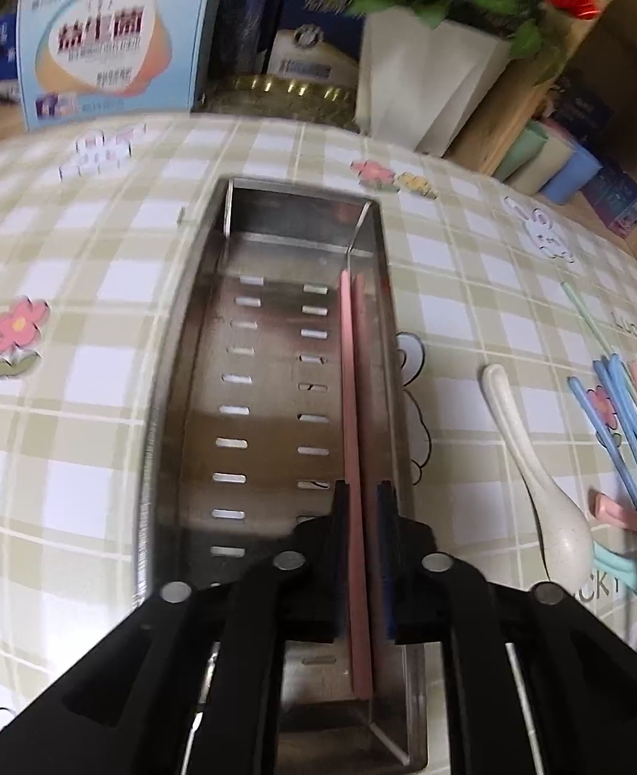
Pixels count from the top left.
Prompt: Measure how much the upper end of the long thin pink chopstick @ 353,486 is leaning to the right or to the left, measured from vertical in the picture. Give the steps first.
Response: Ends: upper 344,270; lower 365,699
Result: left by 3°

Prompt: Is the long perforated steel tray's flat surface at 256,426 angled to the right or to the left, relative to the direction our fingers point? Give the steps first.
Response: Normal (right, down, forward): [0.20, -0.44, -0.88]
Fingers: [0.10, -0.24, 0.97]
Result: right

